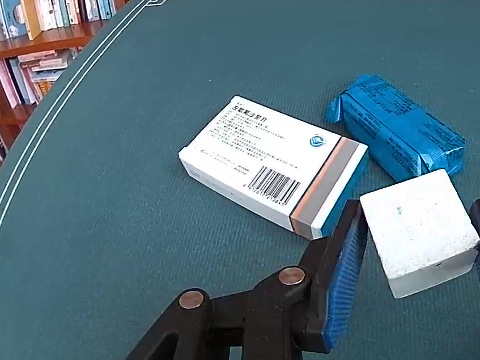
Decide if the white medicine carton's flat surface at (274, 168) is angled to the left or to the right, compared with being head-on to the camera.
left
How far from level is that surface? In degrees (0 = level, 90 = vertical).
1 degree
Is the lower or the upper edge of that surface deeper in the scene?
upper
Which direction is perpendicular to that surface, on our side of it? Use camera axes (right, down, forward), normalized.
[-0.21, -0.59, -0.78]
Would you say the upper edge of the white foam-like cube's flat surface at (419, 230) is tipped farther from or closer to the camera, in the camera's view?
farther
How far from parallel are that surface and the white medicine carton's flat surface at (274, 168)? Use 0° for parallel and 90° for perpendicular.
12 degrees
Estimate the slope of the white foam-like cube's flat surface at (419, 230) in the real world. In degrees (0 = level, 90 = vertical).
12 degrees
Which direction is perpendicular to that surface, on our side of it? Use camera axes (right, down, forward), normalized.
[-0.40, -0.51, -0.76]
